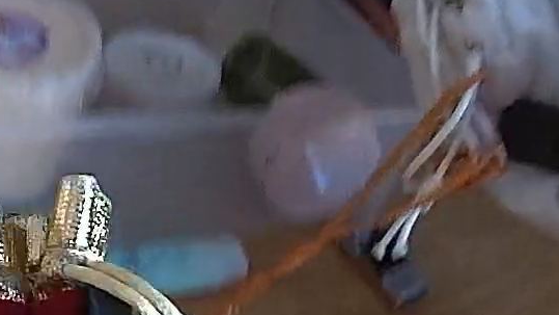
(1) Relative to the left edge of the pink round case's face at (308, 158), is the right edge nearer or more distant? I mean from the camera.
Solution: More distant
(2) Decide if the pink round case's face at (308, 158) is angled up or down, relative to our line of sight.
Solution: Down
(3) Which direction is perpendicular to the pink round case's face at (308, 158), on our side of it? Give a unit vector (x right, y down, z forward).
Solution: (0.41, 0.72, -0.56)
